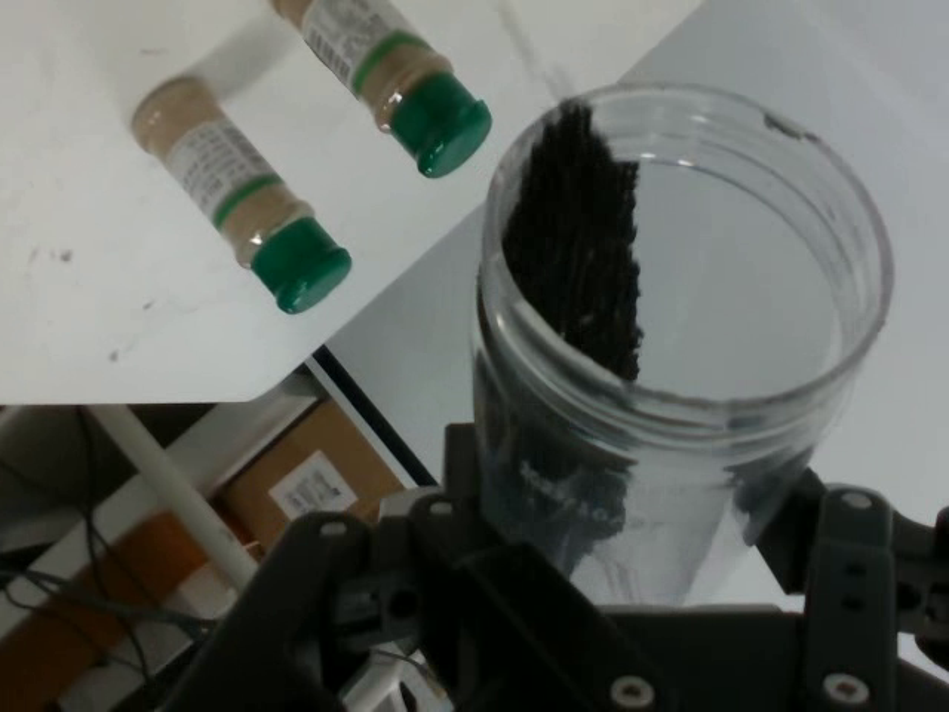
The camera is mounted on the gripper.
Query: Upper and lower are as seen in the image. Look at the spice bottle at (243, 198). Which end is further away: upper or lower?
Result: Upper
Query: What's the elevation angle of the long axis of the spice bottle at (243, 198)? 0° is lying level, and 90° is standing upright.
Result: 88 degrees
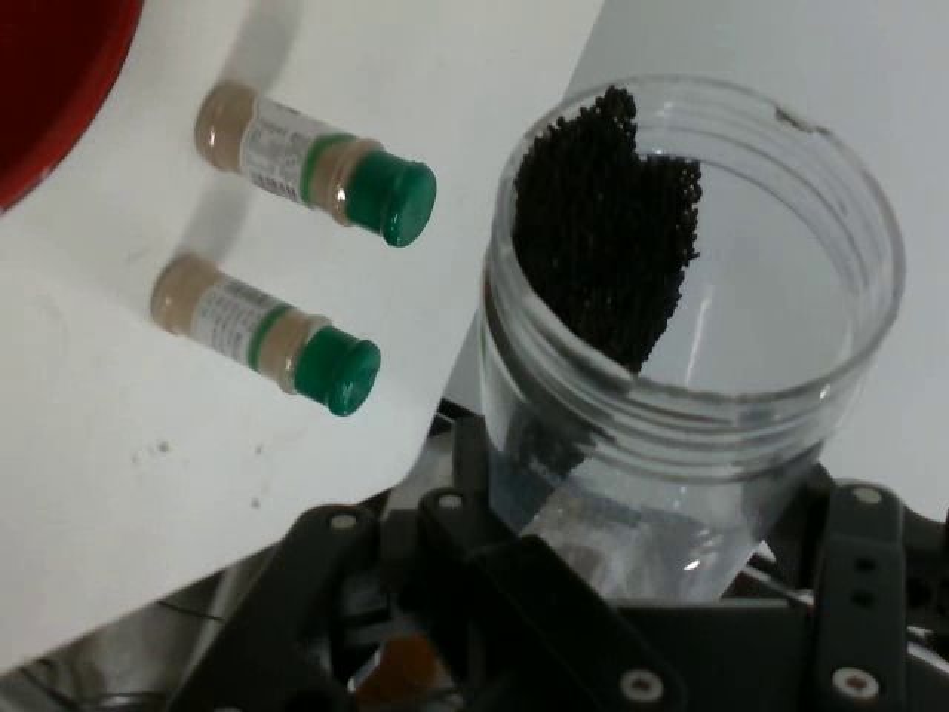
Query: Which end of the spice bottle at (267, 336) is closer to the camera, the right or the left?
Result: Right
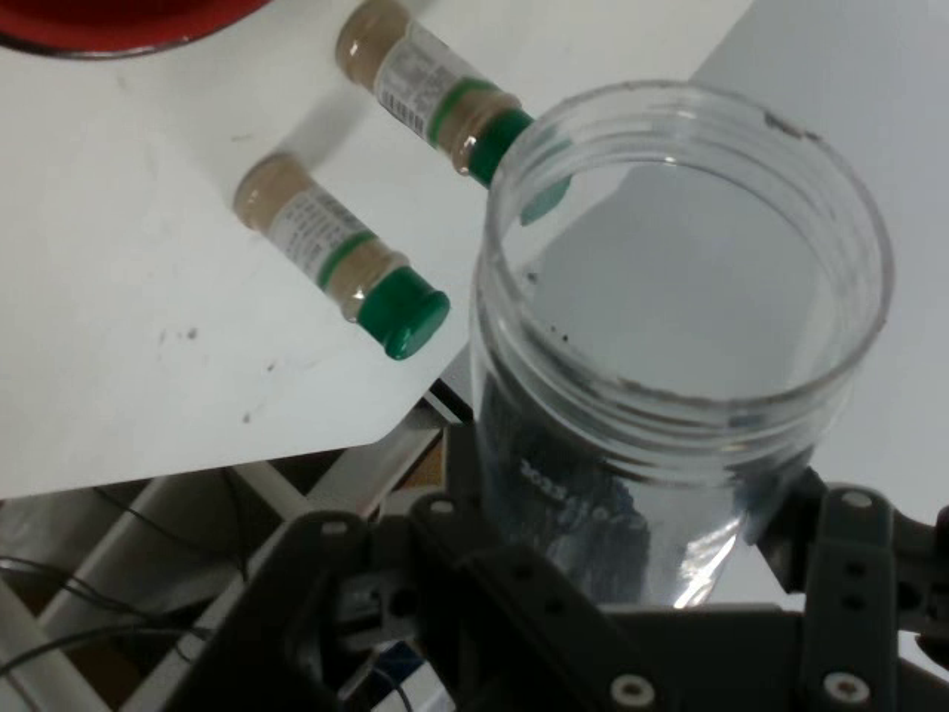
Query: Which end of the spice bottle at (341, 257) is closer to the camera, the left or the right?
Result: Right
